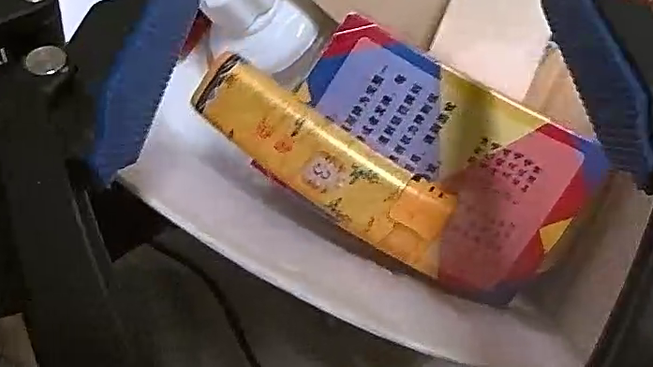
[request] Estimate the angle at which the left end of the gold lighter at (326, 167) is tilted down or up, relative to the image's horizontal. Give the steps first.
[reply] Ends: left (206, 73); right (454, 248)
Result: up by 35 degrees
